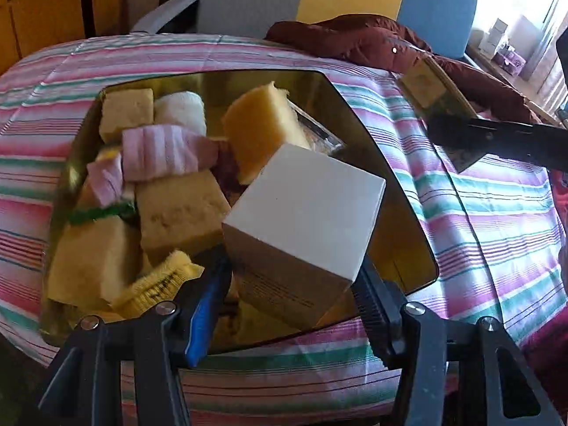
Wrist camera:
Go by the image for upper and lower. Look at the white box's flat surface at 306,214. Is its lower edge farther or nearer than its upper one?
nearer

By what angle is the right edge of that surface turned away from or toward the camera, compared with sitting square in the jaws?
away from the camera by 2 degrees

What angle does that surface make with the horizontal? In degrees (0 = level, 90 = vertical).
7 degrees

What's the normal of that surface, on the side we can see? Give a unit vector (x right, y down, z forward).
[0.04, -0.57, -0.82]

